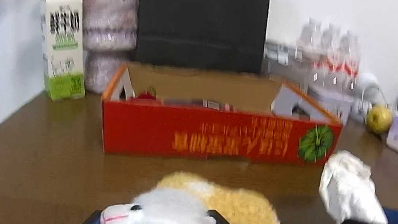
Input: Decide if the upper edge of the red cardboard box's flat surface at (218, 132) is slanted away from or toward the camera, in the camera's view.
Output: toward
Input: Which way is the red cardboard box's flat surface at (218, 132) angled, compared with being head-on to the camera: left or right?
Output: right
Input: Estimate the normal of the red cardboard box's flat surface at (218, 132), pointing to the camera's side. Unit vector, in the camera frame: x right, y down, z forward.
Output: [0.12, 0.40, -0.91]
